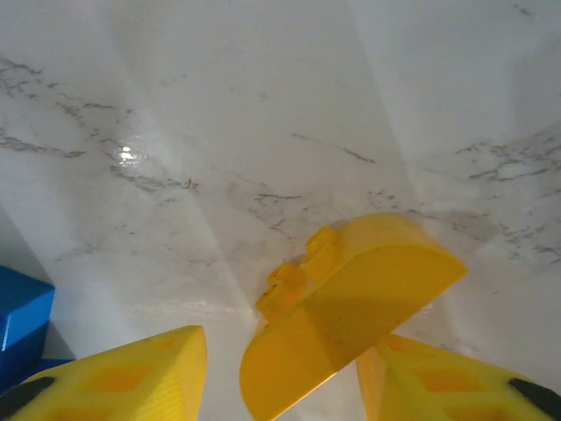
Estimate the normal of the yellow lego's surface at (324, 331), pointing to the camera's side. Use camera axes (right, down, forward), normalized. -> x=-0.19, y=0.18, z=-0.97
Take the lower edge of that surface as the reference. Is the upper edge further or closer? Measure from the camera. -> closer
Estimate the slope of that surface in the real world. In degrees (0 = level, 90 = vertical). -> 4°
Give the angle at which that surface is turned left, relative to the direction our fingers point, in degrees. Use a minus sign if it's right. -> 10
